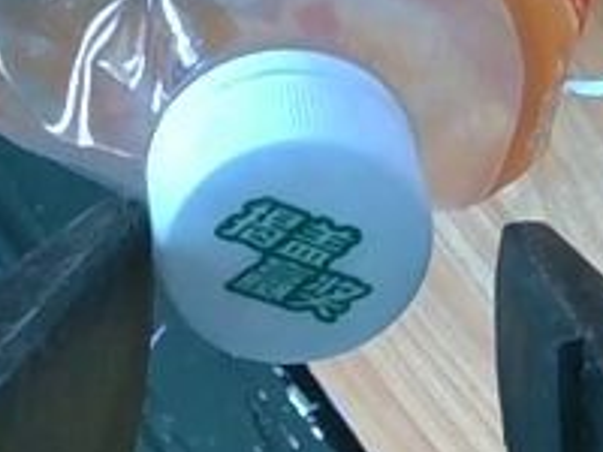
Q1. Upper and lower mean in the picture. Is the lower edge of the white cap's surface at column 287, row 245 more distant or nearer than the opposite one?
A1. more distant

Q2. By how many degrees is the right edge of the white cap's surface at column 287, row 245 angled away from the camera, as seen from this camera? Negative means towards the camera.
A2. 3

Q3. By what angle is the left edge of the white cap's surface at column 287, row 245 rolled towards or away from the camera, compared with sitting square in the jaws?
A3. towards by 7°

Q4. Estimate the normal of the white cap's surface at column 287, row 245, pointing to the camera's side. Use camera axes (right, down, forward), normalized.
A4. x=0.06, y=0.50, z=-0.86

